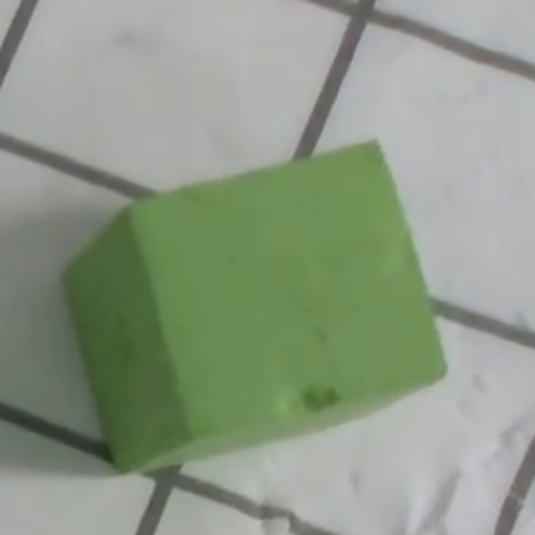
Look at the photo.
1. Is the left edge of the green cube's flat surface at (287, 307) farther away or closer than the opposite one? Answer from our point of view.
Closer
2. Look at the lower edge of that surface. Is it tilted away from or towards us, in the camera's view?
Towards
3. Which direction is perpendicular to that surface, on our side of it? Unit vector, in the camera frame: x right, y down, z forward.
x=0.33, y=-0.27, z=-0.90
